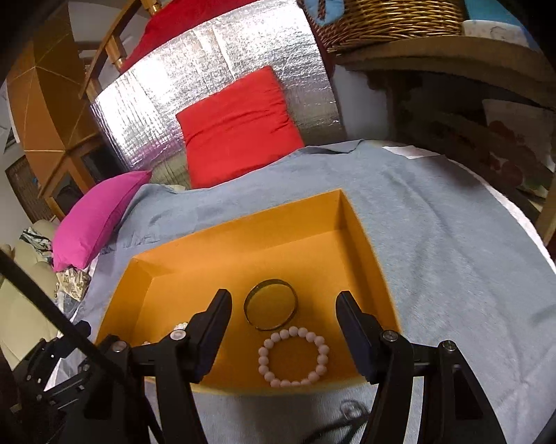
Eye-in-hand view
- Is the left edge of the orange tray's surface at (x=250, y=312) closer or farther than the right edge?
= farther
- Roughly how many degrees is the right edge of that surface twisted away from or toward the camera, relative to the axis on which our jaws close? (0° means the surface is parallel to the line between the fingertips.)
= toward the camera by 20 degrees
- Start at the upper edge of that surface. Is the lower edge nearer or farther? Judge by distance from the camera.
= nearer
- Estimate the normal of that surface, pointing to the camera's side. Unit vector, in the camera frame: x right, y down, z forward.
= x=-0.35, y=-0.75, z=-0.56
